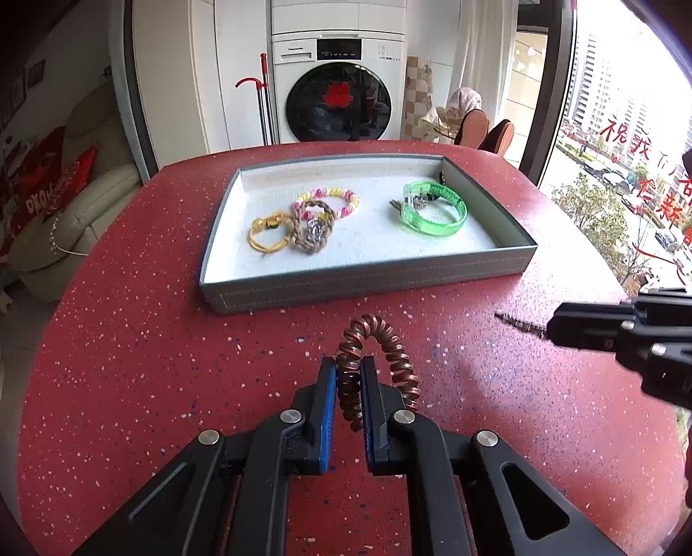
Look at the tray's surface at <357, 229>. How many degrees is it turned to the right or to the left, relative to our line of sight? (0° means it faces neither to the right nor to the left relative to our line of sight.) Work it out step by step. Normal (right, down, forward): (0.00, -0.68, -0.73)
Result: 3° to the right
